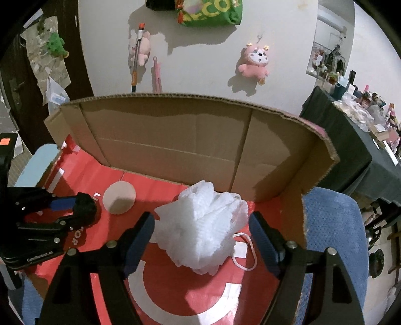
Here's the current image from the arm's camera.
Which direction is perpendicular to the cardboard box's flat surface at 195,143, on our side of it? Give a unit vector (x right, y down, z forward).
x=-0.25, y=0.71, z=-0.65

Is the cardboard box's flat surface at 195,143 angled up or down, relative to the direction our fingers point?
Down

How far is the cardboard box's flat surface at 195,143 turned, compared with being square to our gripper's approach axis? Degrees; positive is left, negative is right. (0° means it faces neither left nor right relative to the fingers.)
18

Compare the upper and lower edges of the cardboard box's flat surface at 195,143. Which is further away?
The lower edge

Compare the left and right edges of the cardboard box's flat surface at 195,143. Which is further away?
The left edge

